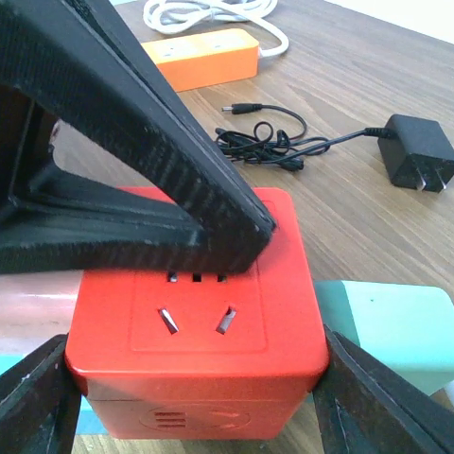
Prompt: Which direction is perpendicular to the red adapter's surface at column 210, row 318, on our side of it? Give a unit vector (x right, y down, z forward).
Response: [0.10, -0.64, -0.76]

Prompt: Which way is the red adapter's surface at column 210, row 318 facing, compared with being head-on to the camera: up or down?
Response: Up

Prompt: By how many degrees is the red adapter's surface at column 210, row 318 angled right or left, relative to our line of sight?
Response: 4° right

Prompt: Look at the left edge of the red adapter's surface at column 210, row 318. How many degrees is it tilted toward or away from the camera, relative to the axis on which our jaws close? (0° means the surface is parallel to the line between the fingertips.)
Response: 2° toward

